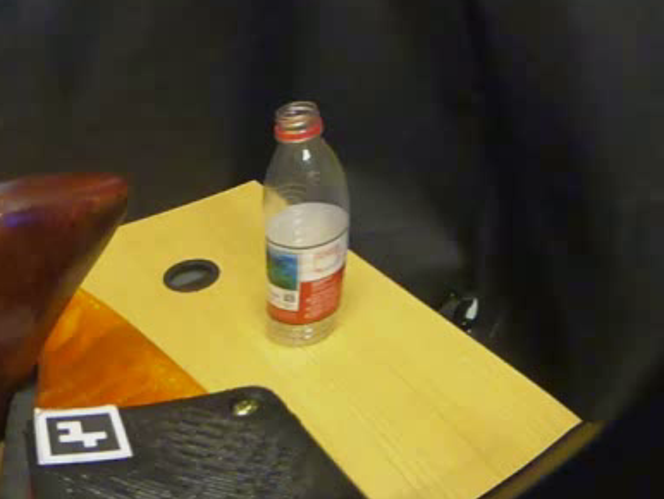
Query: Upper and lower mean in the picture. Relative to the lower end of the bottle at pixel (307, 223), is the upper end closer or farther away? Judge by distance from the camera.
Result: Closer
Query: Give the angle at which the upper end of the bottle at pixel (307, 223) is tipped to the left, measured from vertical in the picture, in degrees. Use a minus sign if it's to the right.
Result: 1
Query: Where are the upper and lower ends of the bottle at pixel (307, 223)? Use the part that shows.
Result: (297, 101) and (301, 343)
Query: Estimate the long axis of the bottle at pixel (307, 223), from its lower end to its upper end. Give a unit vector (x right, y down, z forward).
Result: (-0.03, -0.85, -0.53)
